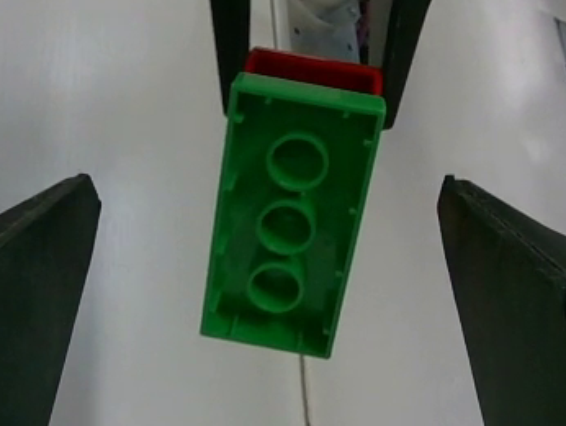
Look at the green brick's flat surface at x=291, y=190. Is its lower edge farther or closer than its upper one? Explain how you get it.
Normal (right, down, forward): [-0.09, 0.54, -0.84]
Result: farther
